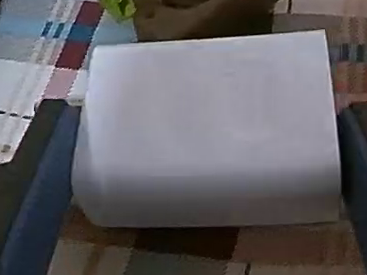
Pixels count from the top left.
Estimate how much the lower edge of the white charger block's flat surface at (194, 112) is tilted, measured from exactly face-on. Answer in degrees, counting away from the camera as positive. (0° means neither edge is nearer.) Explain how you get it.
Normal (right, down, forward): x=-0.16, y=-0.48, z=-0.86
Result: -32

